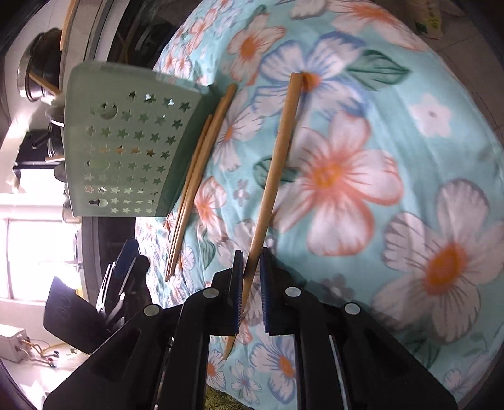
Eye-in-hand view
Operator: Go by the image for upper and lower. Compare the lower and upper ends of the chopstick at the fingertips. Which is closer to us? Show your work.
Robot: Ends: upper x=297, y=72; lower x=239, y=307
Axis, lower to upper (right, down, forward): (0.22, -0.94, -0.27)
Result: Upper.
